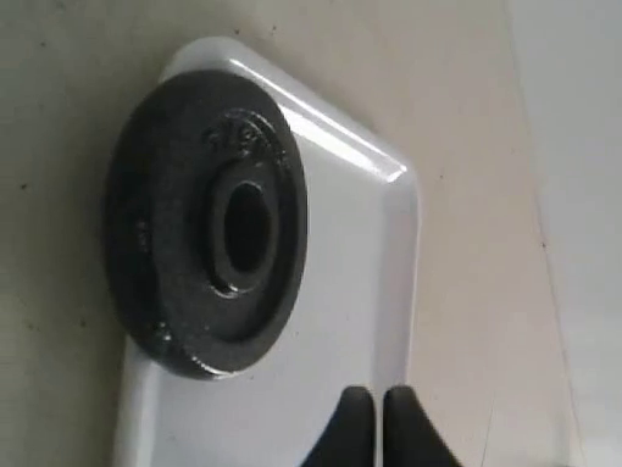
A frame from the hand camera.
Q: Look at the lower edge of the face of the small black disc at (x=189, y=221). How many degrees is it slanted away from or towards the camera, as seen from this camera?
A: 0 deg
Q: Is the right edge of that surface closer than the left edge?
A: nope
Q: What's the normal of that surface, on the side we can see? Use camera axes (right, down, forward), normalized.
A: [0.90, 0.01, -0.43]
